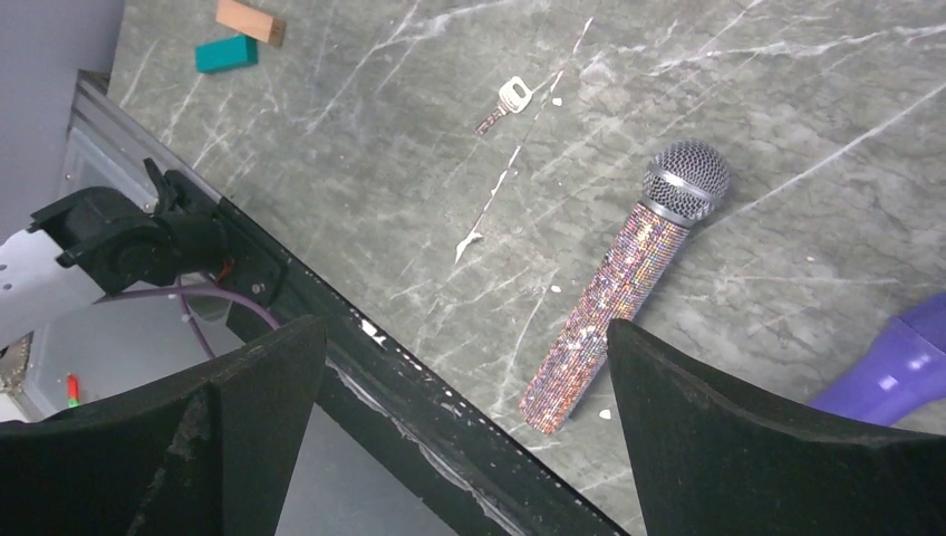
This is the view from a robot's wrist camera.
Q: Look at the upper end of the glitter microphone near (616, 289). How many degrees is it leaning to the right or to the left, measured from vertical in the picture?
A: to the right by 32 degrees
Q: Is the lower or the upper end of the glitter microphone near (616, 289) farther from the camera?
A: the lower end
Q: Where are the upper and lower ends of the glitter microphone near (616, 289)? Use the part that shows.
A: (707, 144) and (530, 424)
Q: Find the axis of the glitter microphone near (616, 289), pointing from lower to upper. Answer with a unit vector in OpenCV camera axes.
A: (0.40, -0.83, -0.40)
